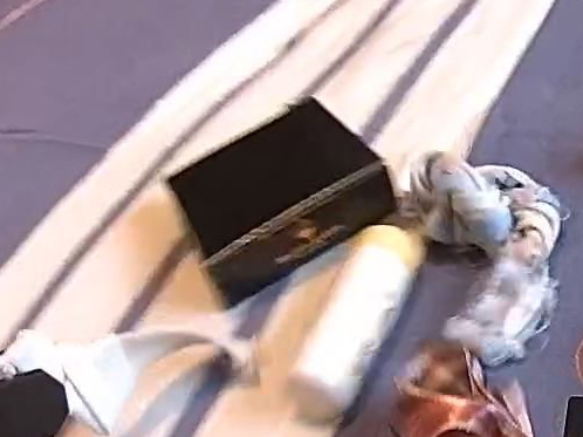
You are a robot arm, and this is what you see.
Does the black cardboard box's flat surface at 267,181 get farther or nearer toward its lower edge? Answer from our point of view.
Nearer
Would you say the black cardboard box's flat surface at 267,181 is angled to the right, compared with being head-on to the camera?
No
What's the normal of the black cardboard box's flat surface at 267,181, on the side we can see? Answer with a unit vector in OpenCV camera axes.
x=-0.36, y=-0.75, z=-0.55
